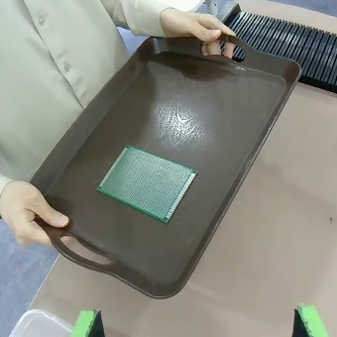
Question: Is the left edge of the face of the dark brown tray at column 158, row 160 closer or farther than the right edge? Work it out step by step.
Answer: Normal (right, down, forward): [-0.28, -0.50, -0.82]
Result: farther

